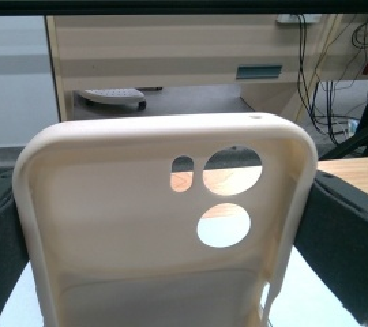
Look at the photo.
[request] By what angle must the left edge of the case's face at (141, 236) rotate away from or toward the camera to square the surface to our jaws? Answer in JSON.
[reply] {"turn": "away", "degrees": 7}
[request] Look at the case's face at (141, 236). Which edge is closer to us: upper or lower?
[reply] the upper edge
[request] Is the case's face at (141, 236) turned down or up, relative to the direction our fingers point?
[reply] down
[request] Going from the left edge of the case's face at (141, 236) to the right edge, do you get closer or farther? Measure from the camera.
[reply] farther
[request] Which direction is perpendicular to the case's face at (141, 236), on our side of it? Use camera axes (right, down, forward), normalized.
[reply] x=0.27, y=0.45, z=-0.85
